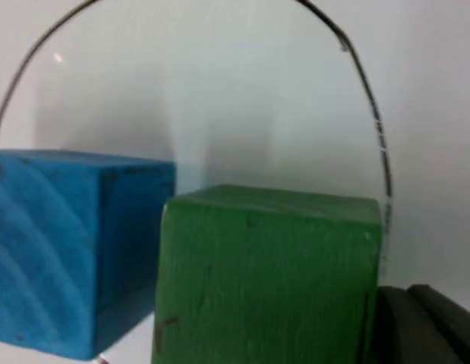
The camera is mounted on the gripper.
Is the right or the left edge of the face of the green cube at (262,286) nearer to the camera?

right

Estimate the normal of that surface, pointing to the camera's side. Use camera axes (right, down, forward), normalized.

[-0.21, -0.02, -0.98]

